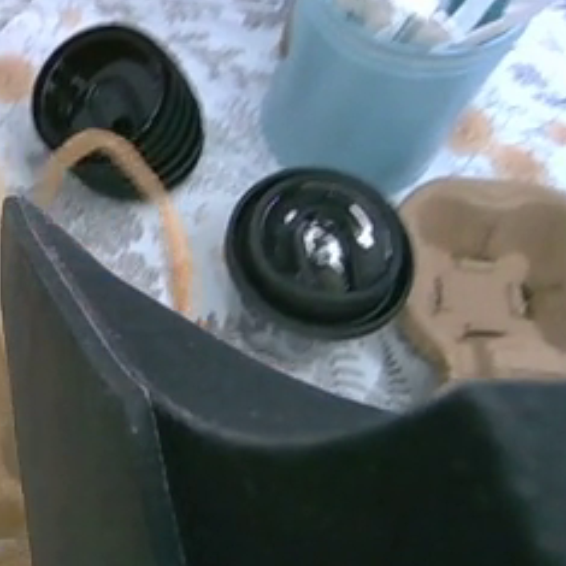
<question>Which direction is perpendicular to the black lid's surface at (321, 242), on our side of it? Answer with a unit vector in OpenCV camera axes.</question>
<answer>(0.18, -0.36, -0.91)</answer>
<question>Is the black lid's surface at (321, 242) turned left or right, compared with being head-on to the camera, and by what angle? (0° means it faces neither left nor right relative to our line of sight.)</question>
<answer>right by 13 deg</answer>
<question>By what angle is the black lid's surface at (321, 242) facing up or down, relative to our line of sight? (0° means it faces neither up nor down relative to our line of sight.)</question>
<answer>up by 24 deg</answer>
